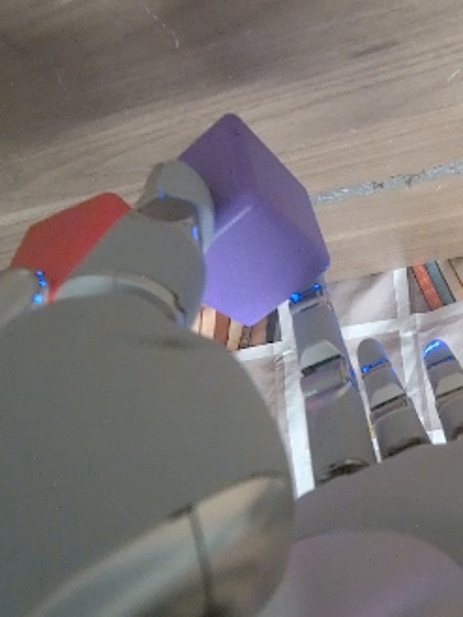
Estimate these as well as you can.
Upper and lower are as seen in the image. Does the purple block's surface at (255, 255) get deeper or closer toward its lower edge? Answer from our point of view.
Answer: deeper
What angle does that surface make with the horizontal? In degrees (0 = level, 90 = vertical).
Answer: 35°
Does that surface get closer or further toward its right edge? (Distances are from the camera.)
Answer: further
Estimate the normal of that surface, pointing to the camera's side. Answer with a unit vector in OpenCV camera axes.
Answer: [0.09, 0.69, -0.72]
